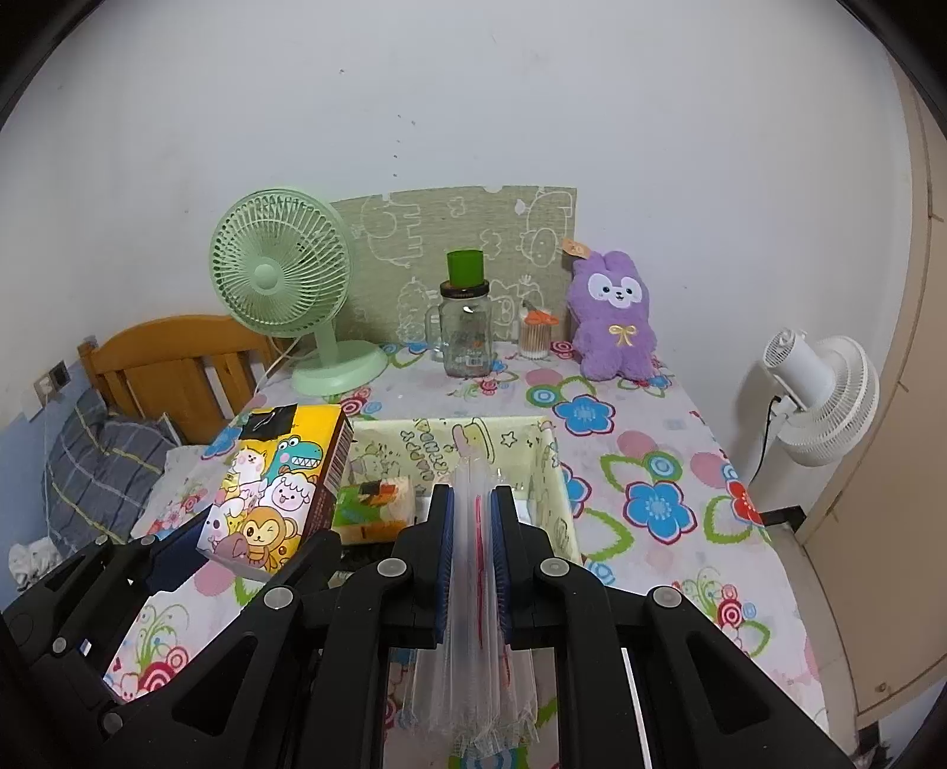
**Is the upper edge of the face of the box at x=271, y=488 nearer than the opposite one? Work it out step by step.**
Normal (right, down, forward): x=-0.06, y=-0.66, z=-0.75
Result: no

